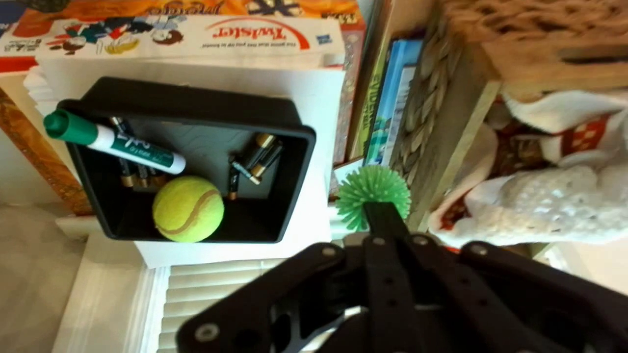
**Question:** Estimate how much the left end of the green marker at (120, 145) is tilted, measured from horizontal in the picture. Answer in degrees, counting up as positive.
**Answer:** 19

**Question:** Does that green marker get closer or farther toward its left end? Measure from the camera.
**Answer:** closer

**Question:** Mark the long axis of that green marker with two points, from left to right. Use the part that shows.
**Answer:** (44, 119) and (184, 166)

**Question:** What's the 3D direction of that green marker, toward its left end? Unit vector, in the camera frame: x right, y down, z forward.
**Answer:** x=-0.27, y=-0.18, z=-0.95

